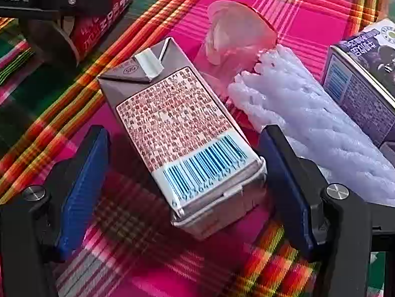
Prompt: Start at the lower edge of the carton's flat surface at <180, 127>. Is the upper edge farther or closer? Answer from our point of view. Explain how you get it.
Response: Normal (right, down, forward): [-0.09, -0.38, -0.92]
Result: Farther.

